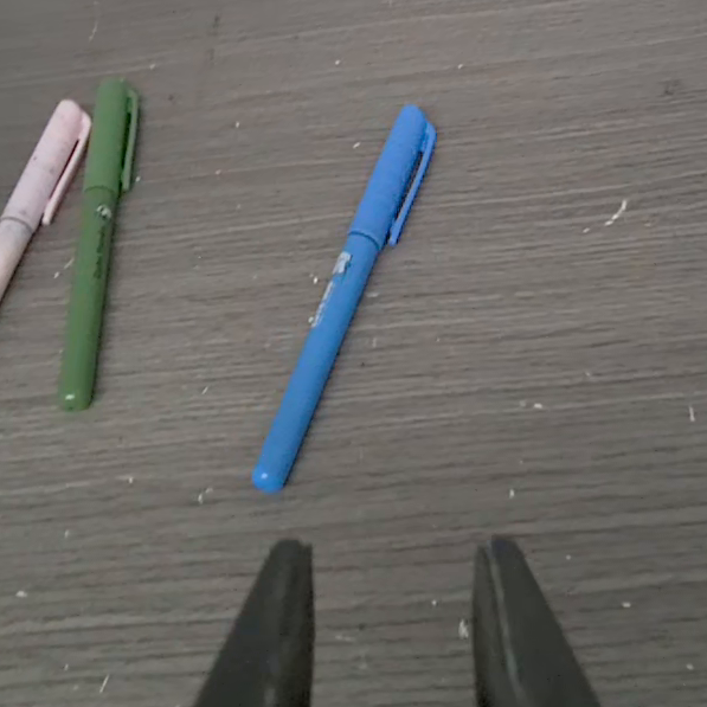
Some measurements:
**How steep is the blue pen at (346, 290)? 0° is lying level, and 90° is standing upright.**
1 degree

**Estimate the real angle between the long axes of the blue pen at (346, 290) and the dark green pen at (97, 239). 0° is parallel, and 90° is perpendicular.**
28 degrees

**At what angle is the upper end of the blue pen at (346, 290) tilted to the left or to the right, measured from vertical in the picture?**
Right by 24 degrees

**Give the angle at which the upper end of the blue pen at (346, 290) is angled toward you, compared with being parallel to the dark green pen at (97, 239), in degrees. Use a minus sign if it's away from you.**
8

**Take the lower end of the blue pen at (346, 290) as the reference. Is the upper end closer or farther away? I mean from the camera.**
Farther away

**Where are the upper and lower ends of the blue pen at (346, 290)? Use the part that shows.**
(424, 110) and (260, 489)

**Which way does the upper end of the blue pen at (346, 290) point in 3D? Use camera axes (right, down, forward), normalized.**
[0.38, -0.86, 0.35]

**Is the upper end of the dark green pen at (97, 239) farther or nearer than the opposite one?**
Farther

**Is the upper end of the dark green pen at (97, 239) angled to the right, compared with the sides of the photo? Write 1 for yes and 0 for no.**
1

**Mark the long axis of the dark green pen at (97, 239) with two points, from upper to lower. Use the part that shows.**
(122, 78) and (70, 410)

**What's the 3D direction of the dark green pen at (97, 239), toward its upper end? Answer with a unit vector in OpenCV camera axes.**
[-0.09, -0.88, 0.47]

